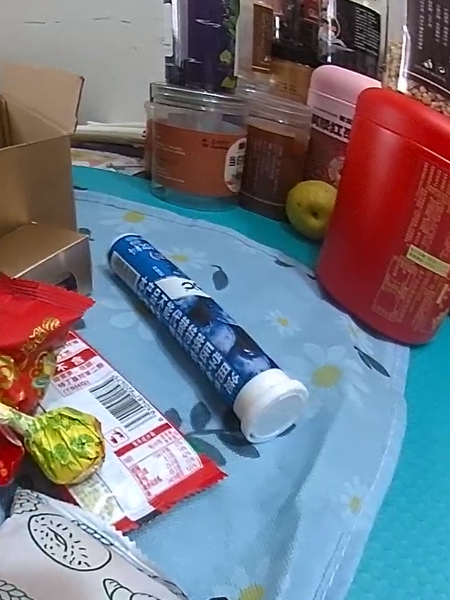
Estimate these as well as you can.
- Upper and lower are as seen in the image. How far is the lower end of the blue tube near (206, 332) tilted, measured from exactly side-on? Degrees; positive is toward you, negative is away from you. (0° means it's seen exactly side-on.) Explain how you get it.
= Ends: lower (288, 432); upper (114, 241)
Axis, upper to lower (right, down, forward): x=0.56, y=0.53, z=-0.64
Result: 42
